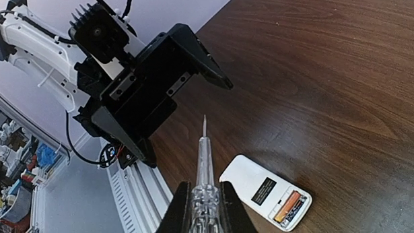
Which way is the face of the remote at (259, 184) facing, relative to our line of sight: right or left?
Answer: Left
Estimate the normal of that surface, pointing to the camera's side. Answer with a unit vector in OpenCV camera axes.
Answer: x=-0.53, y=-0.52, z=-0.67
